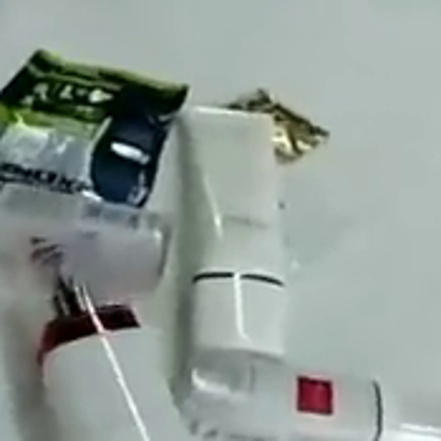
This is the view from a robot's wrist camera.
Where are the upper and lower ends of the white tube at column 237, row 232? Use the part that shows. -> column 226, row 105 and column 241, row 358
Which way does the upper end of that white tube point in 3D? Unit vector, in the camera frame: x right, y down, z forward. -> (-0.02, -0.64, 0.77)
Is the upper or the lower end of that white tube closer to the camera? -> Lower
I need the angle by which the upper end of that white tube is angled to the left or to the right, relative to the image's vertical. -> Left by 3 degrees
